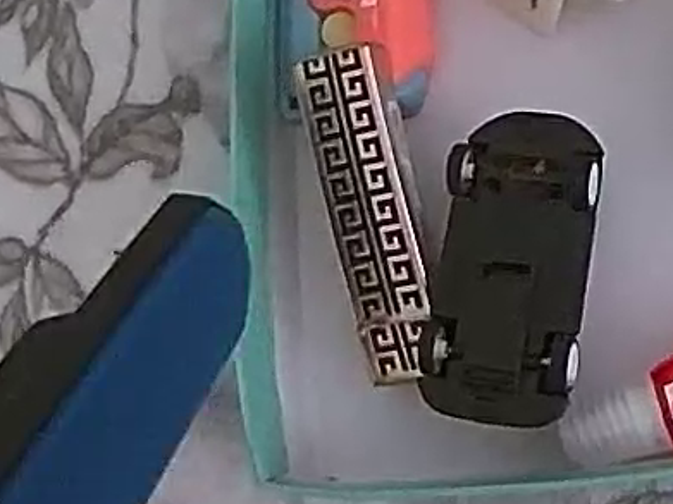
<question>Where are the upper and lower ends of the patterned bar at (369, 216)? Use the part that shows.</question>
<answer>(337, 46) and (408, 384)</answer>
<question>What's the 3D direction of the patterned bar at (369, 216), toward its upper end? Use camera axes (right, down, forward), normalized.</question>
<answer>(-0.19, -0.98, -0.09)</answer>
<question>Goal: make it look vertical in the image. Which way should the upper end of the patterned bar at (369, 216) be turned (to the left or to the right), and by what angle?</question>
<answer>turn it to the right by 12°</answer>
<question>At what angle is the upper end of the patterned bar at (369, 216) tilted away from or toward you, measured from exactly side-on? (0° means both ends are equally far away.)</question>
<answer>toward me by 3°</answer>
